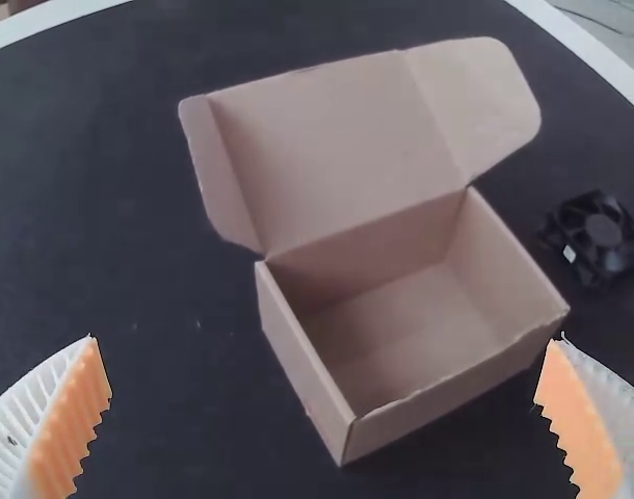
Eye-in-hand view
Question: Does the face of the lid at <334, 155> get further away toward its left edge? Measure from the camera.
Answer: Nope

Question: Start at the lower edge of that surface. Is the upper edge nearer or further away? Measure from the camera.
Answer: Further away

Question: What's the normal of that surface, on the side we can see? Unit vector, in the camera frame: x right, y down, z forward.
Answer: x=0.18, y=-0.21, z=-0.96

